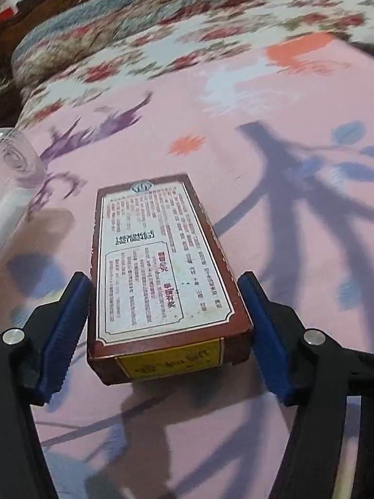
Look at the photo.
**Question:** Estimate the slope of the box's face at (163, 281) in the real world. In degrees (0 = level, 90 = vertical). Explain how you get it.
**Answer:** Normal (right, down, forward): x=-0.06, y=-0.75, z=-0.65
Up: x=-0.27, y=-0.60, z=-0.76
Result: 16 degrees

